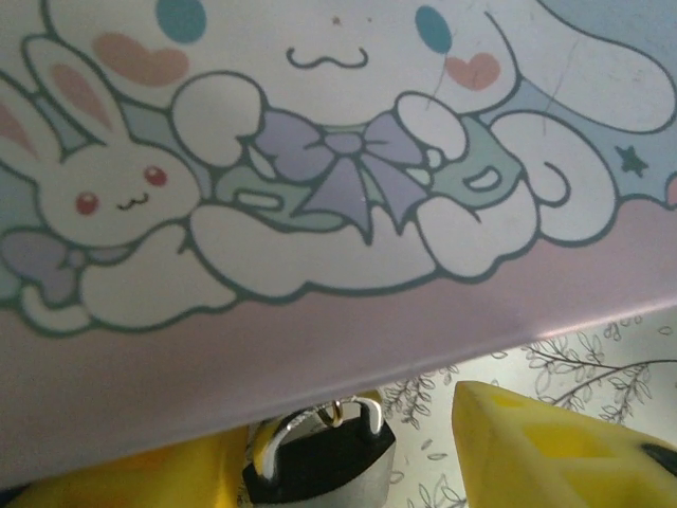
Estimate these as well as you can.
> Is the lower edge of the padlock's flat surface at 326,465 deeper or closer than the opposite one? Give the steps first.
Normal (right, down, forward): (0.17, -0.60, -0.78)
Result: Closer
